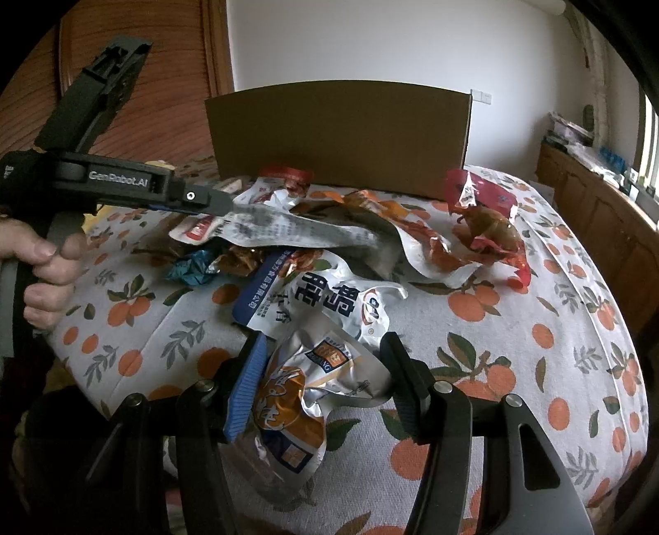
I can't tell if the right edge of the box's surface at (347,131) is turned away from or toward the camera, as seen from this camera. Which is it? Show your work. Normal (right, down, forward): (-0.28, 0.67, -0.69)
Result: Toward.
